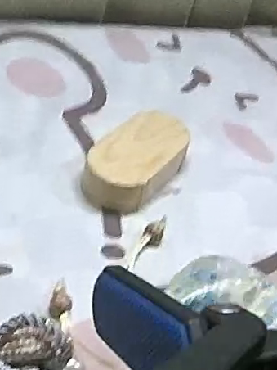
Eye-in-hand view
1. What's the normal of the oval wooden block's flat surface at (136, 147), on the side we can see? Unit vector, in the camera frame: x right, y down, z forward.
x=0.27, y=-0.70, z=-0.66
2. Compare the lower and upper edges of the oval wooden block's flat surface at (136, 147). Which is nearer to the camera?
The lower edge.
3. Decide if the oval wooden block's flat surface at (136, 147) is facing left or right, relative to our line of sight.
Right.
